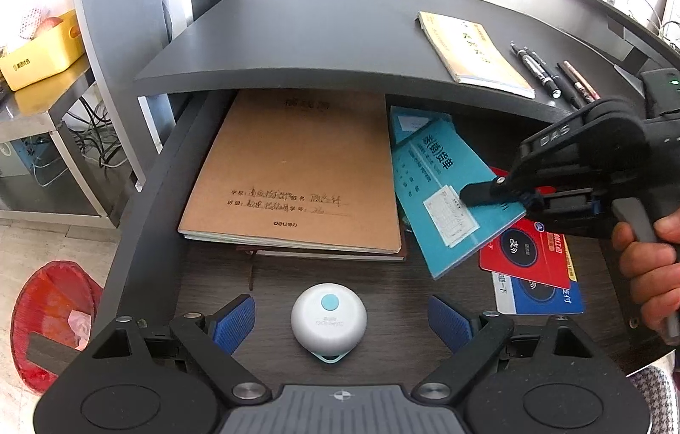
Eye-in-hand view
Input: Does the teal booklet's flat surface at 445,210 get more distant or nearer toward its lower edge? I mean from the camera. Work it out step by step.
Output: Normal (right, down, forward): x=-0.71, y=-0.45, z=-0.55
Result: nearer
